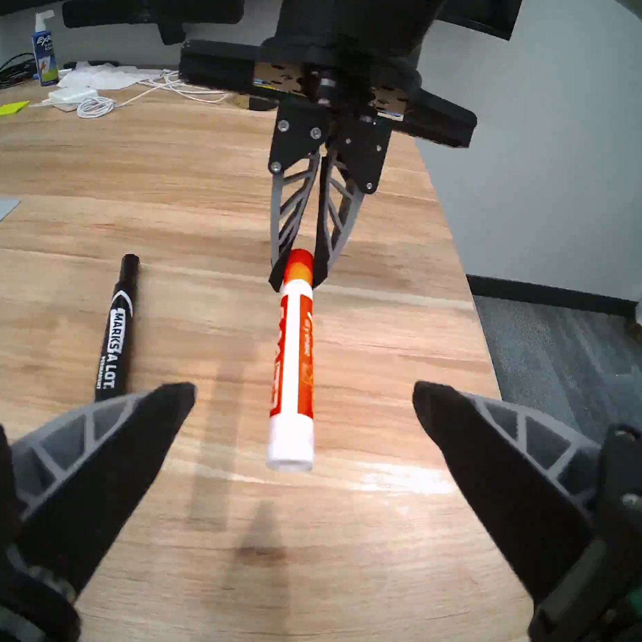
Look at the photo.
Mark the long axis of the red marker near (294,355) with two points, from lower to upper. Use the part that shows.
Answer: (289,470) and (300,249)
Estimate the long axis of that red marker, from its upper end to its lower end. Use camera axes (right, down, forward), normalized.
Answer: x=0.01, y=0.77, z=-0.64
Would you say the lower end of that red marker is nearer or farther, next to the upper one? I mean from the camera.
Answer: Nearer.
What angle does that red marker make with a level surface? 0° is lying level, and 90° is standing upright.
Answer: 0 degrees.
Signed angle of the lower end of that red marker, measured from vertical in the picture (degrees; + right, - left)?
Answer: -3
